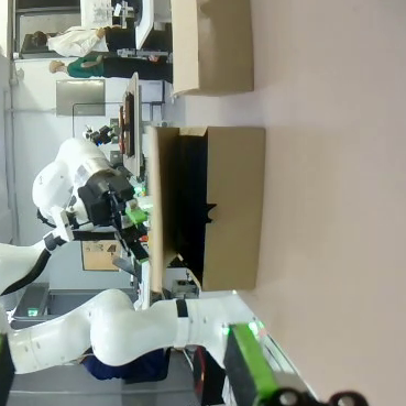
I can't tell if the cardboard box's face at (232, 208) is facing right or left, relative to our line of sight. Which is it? Right.
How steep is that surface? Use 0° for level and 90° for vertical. 89 deg.
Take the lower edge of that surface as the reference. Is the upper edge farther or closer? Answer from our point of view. Closer.
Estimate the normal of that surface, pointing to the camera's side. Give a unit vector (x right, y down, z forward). (0.25, 0.20, -0.95)
